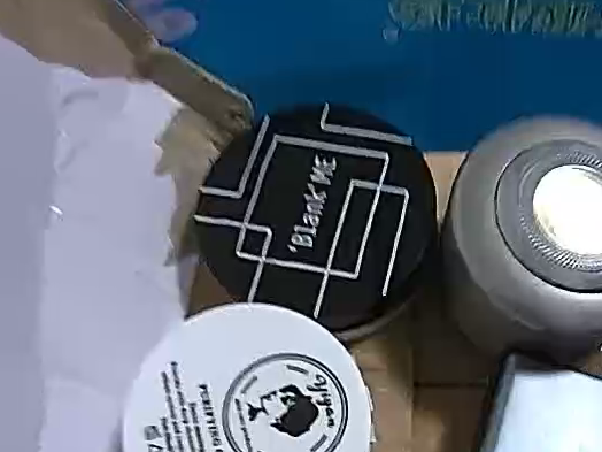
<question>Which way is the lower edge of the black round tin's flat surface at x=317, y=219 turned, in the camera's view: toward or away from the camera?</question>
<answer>toward</answer>
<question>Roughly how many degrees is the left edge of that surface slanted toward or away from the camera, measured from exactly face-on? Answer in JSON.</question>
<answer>{"direction": "away", "degrees": 7}</answer>
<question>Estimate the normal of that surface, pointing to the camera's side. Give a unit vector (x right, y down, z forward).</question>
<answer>x=-0.13, y=-0.42, z=-0.90</answer>
